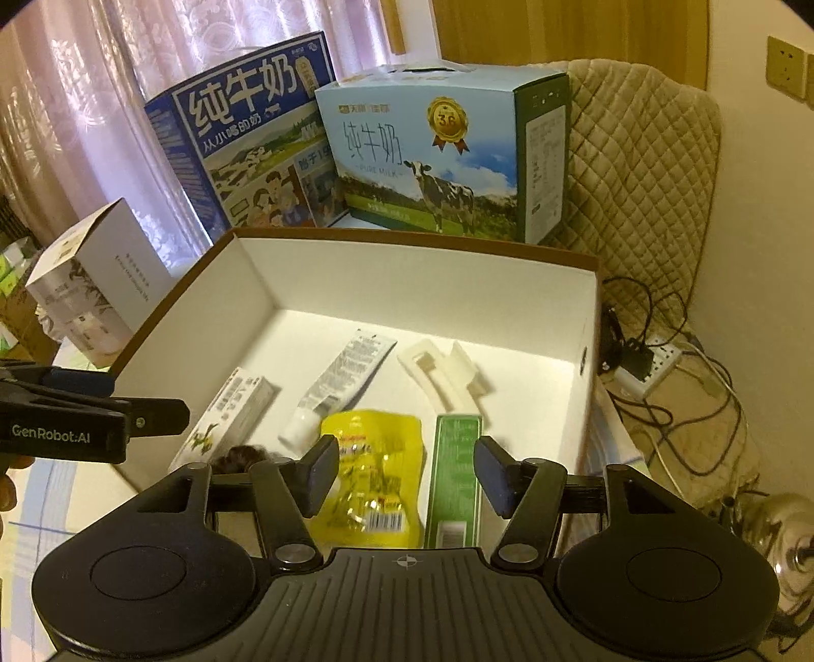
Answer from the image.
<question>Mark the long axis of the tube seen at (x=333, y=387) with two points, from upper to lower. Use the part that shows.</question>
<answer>(x=382, y=329) and (x=285, y=446)</answer>
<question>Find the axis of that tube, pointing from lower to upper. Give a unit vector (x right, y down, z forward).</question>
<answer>[0.45, -0.58, 0.68]</answer>
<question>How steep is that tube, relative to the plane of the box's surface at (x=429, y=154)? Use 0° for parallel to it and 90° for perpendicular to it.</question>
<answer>72°</answer>
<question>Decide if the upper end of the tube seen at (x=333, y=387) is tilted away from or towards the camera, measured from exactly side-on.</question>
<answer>away</answer>
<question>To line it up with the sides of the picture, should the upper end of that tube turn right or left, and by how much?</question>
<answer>turn it 40° left</answer>
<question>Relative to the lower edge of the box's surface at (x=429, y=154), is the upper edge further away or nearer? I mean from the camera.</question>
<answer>nearer</answer>
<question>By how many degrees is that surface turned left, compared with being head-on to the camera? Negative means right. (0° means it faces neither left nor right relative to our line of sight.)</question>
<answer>42</answer>
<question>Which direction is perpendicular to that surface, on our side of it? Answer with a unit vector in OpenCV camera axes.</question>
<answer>[-0.66, 0.62, -0.43]</answer>
